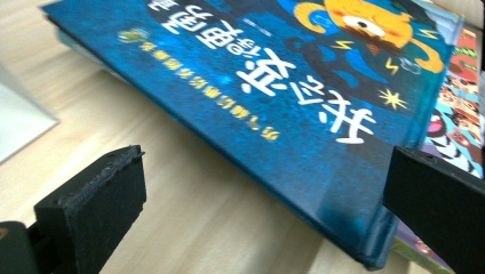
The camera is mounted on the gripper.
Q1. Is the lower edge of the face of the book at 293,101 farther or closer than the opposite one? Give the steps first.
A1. Normal (right, down, forward): (0.16, -0.56, -0.81)
Result: closer

